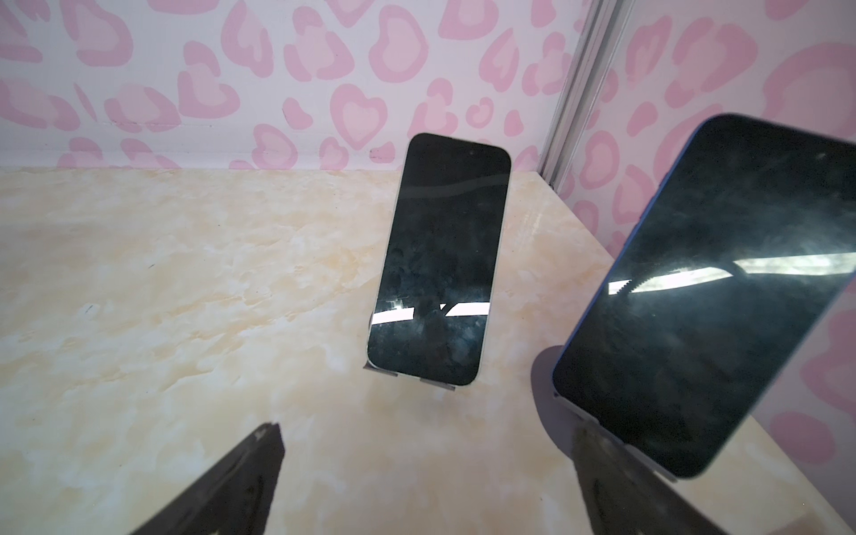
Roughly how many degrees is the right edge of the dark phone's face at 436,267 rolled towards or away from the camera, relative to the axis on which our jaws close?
1 degree towards.
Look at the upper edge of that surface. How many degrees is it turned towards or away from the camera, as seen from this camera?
6 degrees away.
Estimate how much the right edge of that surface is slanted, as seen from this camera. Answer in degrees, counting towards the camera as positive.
-1
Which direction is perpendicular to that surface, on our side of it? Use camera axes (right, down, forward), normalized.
[-0.01, -0.11, -0.99]
